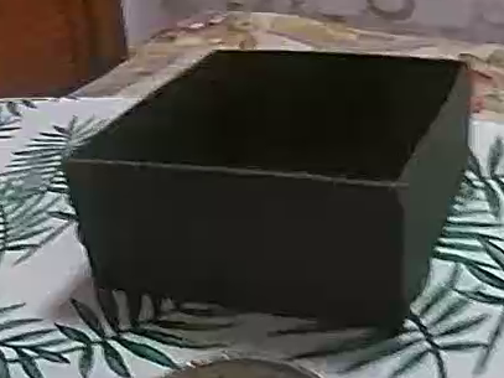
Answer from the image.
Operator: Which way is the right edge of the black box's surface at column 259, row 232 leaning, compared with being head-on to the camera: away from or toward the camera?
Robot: Toward
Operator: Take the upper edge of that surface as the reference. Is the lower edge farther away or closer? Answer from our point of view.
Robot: Farther away
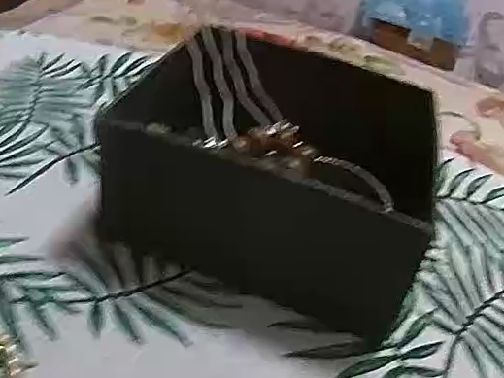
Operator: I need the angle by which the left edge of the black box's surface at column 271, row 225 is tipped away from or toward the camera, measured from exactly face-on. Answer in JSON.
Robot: {"direction": "away", "degrees": 19}
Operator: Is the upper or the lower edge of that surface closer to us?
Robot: The upper edge
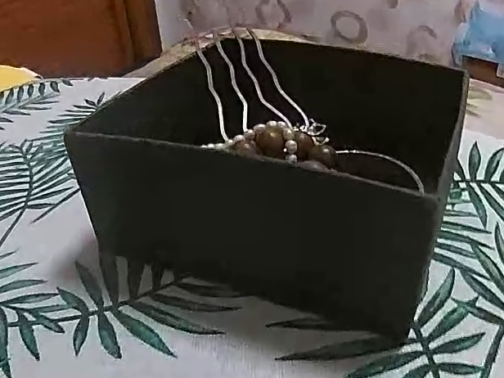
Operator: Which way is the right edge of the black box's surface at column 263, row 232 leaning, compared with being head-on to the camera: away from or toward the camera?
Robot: Toward
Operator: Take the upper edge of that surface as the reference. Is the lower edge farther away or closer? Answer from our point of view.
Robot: Farther away
